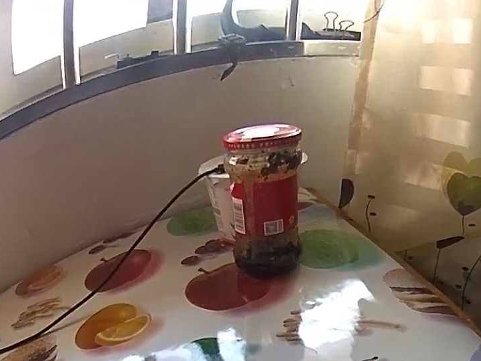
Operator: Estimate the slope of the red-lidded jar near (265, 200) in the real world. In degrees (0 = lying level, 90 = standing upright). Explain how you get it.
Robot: Ends: upper (262, 124); lower (271, 276)
Axis, lower to upper (right, down, forward): (-0.11, -0.96, -0.27)
Up: (-0.11, -0.95, -0.30)
Result: 88°.
